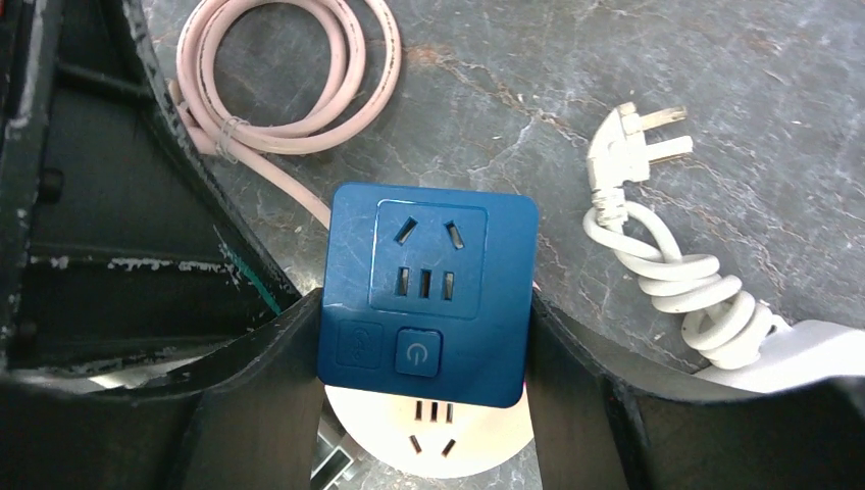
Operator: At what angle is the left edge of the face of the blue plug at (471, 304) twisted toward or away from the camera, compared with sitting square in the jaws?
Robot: 5 degrees away.
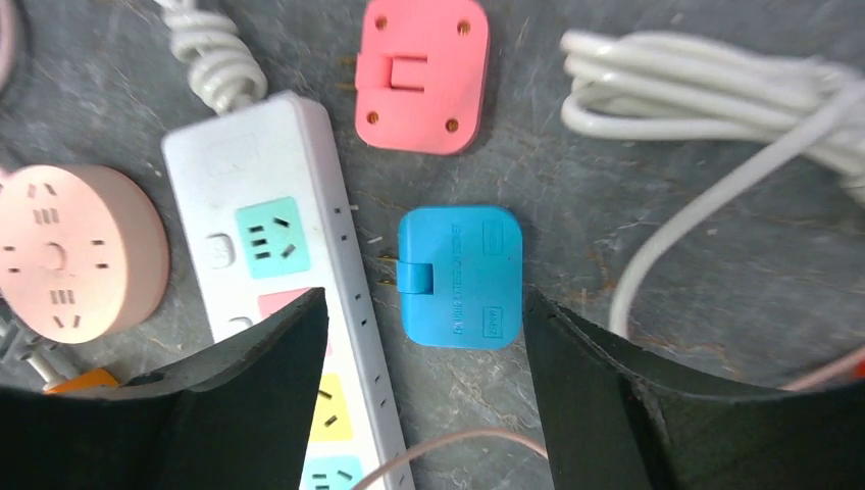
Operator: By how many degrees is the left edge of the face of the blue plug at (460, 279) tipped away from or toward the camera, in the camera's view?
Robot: 10 degrees away.
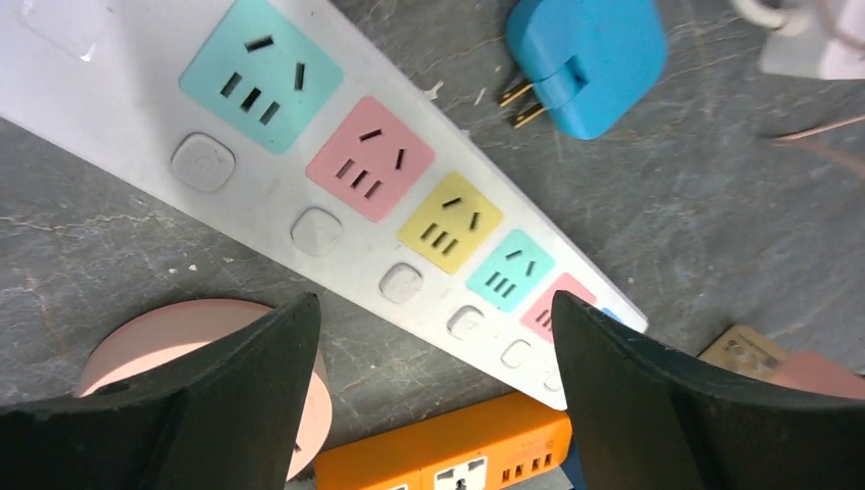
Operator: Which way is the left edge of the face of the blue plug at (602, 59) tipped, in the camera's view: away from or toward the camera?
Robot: Toward.
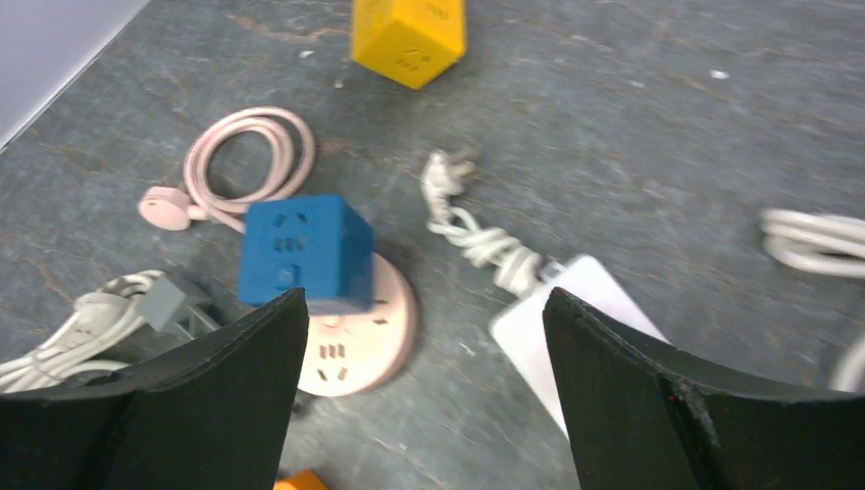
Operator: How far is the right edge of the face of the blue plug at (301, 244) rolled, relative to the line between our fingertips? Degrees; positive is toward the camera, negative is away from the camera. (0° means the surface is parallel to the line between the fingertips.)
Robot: 11
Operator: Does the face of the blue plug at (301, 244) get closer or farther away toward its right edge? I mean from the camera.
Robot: Closer.
